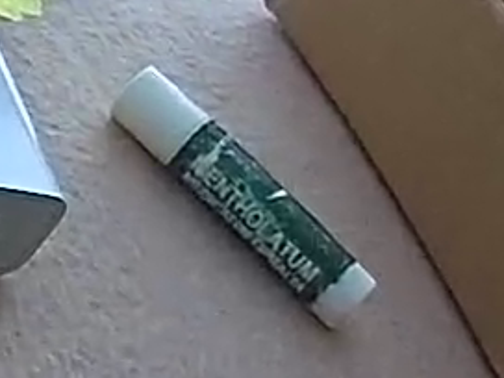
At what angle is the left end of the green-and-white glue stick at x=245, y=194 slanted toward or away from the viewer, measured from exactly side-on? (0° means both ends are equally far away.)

away by 3°

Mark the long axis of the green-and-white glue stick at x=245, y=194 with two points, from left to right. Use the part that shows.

x=128, y=83 and x=356, y=310

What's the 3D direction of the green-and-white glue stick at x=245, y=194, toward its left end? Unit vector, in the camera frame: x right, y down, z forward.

[-0.71, -0.70, 0.05]

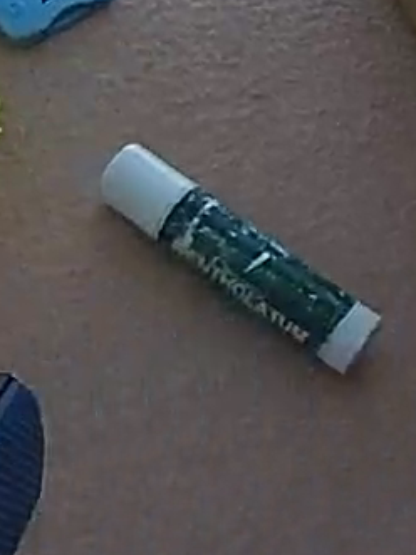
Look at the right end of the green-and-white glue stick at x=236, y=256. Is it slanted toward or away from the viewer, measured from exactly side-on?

toward

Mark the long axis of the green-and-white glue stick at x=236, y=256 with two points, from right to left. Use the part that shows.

x=365, y=345 and x=108, y=164

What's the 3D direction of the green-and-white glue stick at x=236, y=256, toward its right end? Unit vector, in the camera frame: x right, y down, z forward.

[0.80, 0.57, -0.16]

